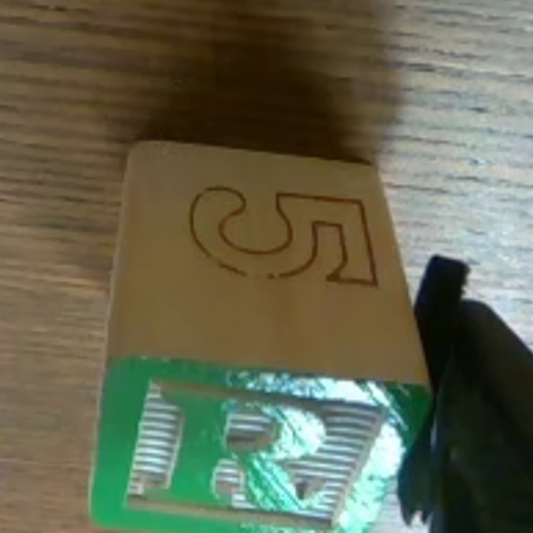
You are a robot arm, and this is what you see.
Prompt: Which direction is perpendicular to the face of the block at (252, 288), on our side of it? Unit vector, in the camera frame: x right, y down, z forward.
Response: [0.16, -0.68, -0.72]

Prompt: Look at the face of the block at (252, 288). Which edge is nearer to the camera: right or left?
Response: left

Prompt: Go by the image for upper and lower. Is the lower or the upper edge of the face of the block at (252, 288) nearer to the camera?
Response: lower

